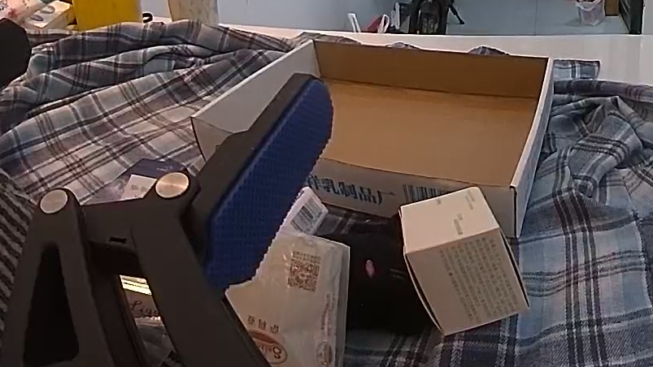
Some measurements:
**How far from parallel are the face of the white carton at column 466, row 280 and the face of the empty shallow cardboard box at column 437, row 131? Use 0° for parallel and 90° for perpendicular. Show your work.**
Normal (right, down, forward): x=-0.16, y=0.37, z=-0.91
Other normal: x=-0.19, y=-0.79, z=-0.58
Result: 75 degrees

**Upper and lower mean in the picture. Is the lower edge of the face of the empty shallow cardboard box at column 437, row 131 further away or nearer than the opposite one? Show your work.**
Normal (right, down, forward): x=-0.19, y=-0.79, z=-0.58
Result: Nearer

